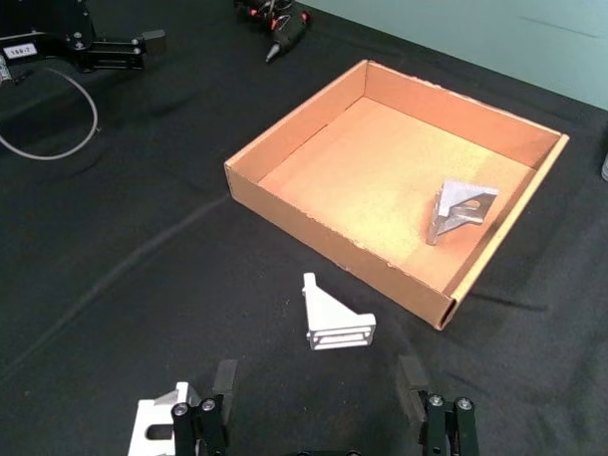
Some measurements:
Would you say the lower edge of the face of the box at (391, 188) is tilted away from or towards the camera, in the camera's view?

towards

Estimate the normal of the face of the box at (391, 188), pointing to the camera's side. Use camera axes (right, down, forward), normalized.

(0.01, -0.63, -0.78)

